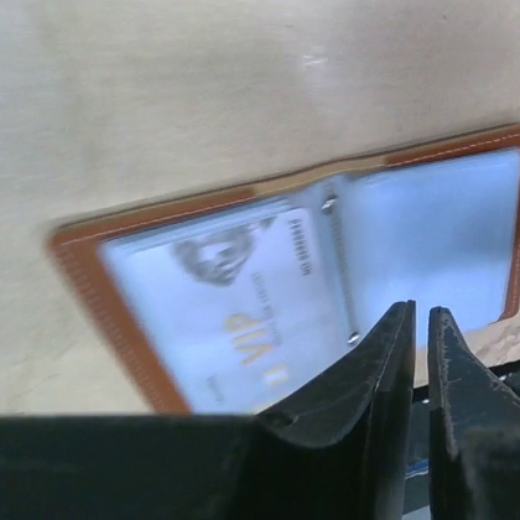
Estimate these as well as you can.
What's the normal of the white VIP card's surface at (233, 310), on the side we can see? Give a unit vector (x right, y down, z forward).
[0.15, 0.63, -0.76]
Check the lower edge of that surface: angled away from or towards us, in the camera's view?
Away from us.
